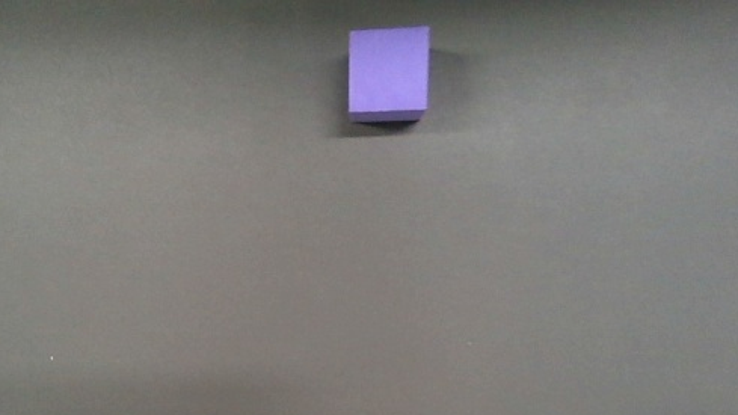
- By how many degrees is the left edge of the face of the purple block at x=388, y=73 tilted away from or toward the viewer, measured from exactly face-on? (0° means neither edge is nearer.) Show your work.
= Normal (right, down, forward): [0.06, 0.04, -1.00]
Result: 5 degrees toward
